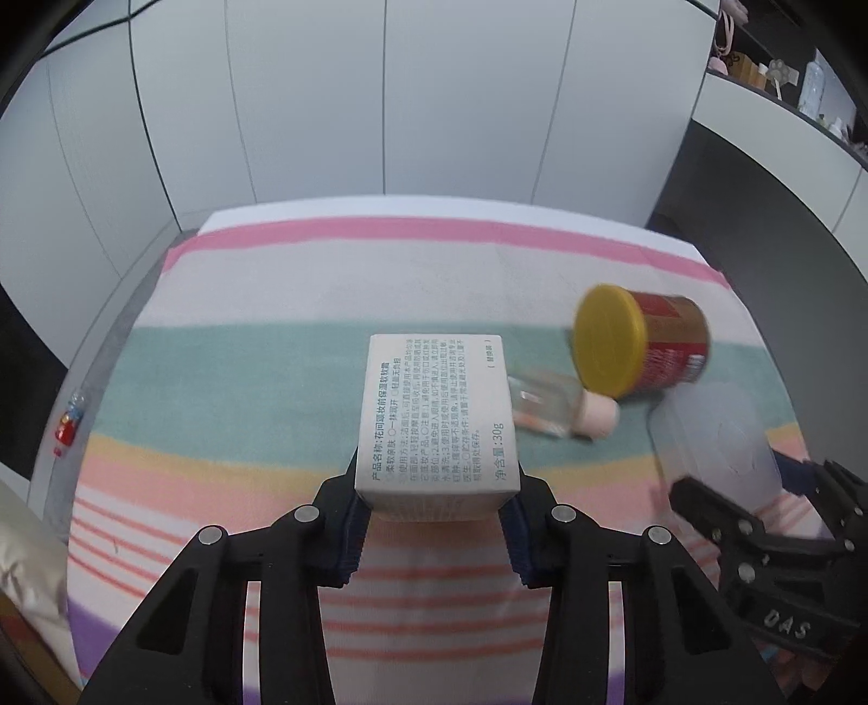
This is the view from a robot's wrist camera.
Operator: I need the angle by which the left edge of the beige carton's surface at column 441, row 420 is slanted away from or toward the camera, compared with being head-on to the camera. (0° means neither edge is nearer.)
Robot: 5 deg toward
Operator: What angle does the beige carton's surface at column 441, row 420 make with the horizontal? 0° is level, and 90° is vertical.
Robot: 2 deg
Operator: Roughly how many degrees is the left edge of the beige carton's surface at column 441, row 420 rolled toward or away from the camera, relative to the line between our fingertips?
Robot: 2 deg toward
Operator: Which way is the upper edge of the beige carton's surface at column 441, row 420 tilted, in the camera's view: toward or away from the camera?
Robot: away
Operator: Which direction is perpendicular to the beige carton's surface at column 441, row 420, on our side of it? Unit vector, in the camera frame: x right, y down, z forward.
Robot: (0.05, -0.62, -0.78)
